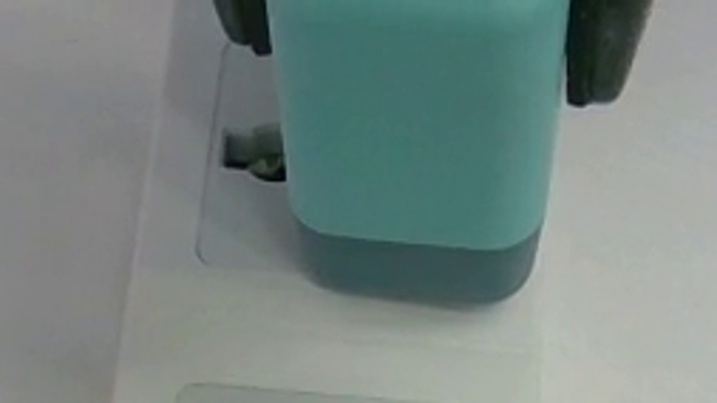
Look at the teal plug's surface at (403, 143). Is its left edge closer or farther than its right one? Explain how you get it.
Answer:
Normal (right, down, forward): x=-0.22, y=0.70, z=-0.68
Result: farther
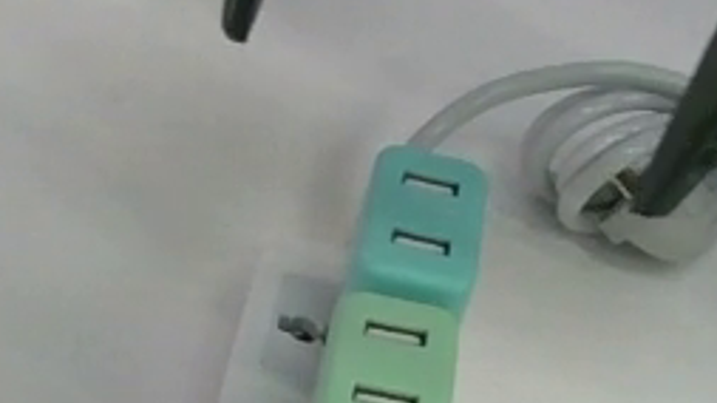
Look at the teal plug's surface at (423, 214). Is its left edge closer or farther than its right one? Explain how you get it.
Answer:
Normal (right, down, forward): x=0.23, y=-0.71, z=-0.66
Result: closer
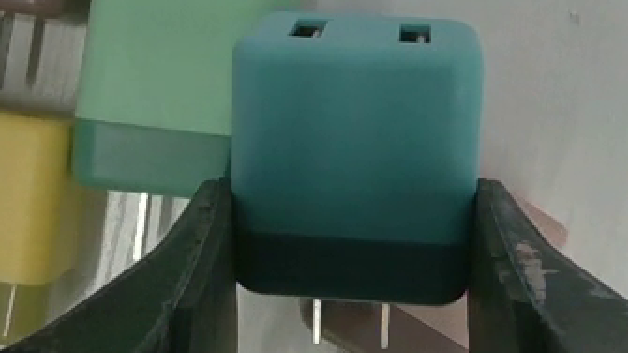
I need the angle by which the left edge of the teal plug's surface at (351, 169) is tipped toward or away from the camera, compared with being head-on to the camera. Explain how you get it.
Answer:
Normal (right, down, forward): x=-0.10, y=0.30, z=-0.95
Result: 3° away
